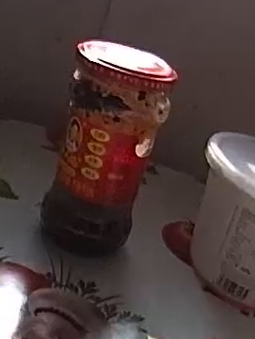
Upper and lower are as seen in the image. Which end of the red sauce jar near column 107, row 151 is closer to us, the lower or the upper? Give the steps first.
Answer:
Ends: lower column 73, row 252; upper column 135, row 48
Axis, upper to lower (right, down, forward): [-0.31, 0.86, 0.40]
Result: Upper
